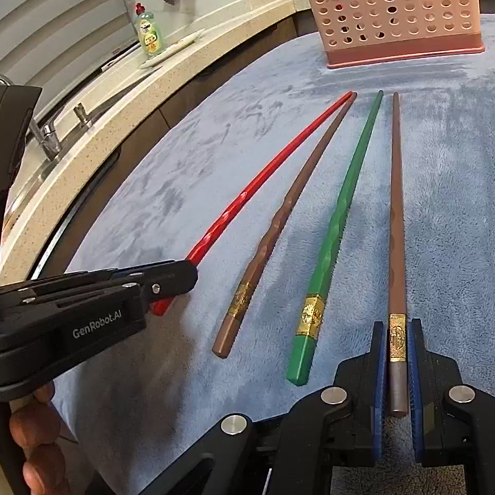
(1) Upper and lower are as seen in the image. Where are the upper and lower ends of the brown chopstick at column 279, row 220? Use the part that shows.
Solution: column 356, row 93 and column 218, row 356
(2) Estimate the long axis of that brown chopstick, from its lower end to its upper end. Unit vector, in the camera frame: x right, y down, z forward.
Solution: x=0.43, y=-0.78, z=0.45
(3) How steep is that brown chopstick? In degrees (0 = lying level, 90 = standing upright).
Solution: 1 degree
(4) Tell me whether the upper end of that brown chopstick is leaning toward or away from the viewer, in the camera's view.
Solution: Away
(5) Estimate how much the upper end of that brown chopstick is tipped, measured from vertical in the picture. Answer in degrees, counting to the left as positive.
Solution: -28
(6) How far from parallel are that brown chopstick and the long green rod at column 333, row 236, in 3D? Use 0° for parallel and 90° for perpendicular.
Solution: 5 degrees
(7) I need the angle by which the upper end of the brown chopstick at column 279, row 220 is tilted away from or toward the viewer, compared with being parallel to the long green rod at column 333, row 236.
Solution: 3 degrees toward
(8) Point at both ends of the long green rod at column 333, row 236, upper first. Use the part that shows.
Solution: column 382, row 90 and column 295, row 384
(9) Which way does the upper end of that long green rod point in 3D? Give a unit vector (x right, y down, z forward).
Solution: x=0.37, y=-0.78, z=0.50
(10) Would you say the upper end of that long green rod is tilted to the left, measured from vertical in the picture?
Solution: No
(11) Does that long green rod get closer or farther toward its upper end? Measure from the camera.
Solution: Farther
